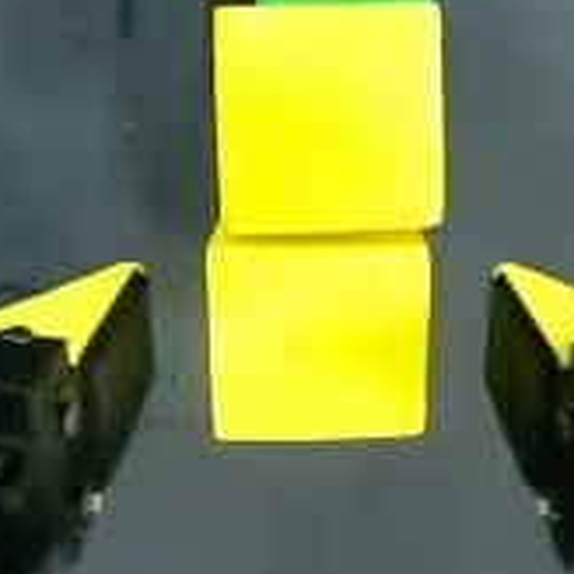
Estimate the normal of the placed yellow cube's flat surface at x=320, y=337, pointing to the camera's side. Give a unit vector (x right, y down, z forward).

x=-0.03, y=0.32, z=-0.95

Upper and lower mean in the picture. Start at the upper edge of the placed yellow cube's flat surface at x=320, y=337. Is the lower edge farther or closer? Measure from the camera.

farther

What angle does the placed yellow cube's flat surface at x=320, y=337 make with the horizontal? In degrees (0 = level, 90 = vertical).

1 deg

